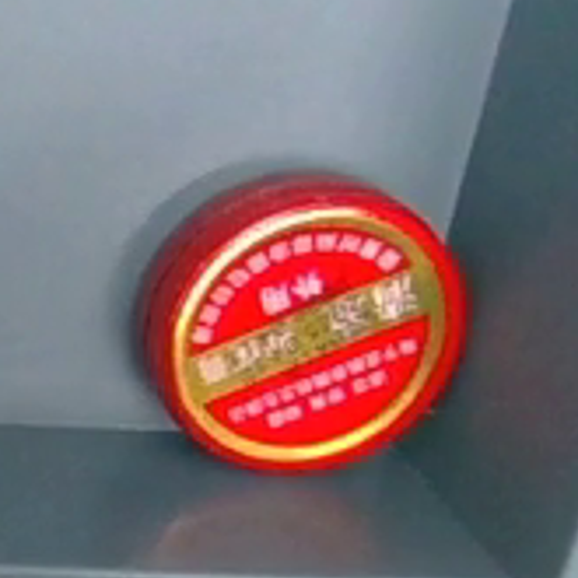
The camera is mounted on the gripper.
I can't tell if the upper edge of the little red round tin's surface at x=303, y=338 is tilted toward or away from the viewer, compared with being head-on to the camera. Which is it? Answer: Toward the viewer.
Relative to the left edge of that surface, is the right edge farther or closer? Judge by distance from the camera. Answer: Farther.
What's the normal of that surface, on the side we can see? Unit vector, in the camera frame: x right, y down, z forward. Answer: (0.33, 0.29, -0.90)
